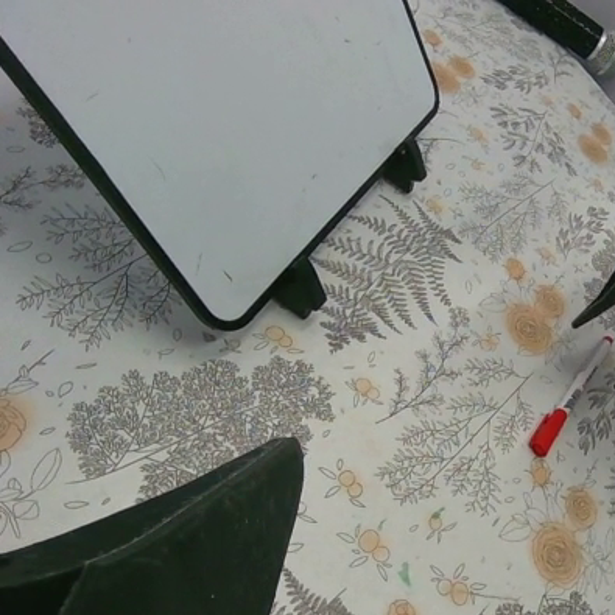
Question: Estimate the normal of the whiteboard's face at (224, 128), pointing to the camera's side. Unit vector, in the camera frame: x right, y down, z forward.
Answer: (0.72, -0.05, -0.69)

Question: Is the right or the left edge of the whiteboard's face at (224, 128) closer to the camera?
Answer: Left

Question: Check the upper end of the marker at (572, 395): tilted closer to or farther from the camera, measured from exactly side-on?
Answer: Farther

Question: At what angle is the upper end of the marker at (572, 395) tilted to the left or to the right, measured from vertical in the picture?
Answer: Right by 34 degrees

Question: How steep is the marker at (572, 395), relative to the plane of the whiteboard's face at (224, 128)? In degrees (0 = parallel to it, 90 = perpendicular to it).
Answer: 4 degrees

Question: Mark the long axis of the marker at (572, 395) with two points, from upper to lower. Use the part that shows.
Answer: (611, 337) and (533, 453)

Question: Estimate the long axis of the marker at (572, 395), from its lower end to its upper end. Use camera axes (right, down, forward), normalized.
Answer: (0.65, -0.45, 0.61)

